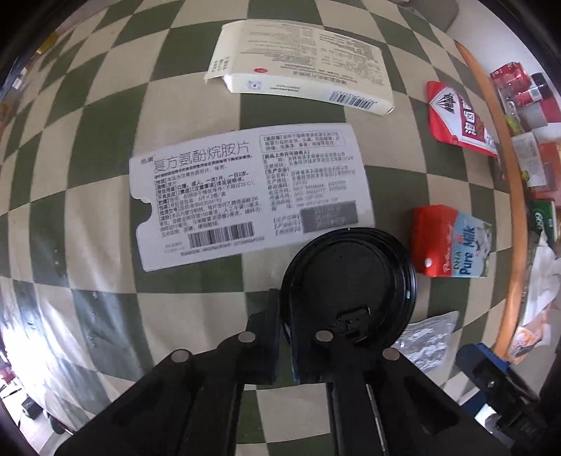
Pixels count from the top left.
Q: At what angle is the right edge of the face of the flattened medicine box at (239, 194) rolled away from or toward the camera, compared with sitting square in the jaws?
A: Away by 8 degrees.
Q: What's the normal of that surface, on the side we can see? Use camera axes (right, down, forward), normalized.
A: (0.14, -0.03, -0.99)
